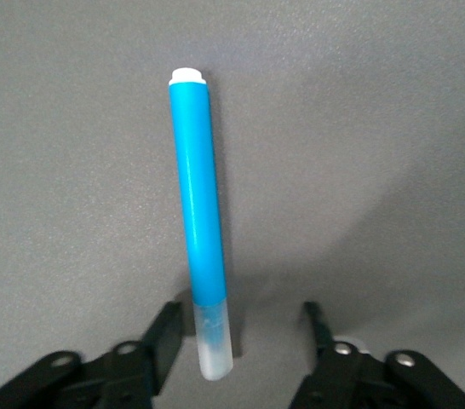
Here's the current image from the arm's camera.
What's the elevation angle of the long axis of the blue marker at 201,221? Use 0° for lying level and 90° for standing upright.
1 degree
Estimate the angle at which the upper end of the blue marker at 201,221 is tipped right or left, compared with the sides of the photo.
Left by 5 degrees
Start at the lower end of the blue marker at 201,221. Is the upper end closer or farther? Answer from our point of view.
Closer
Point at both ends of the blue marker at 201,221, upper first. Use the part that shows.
187,68 and 216,379
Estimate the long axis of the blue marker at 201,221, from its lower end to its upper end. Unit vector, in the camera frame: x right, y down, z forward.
(-0.07, -0.99, -0.15)
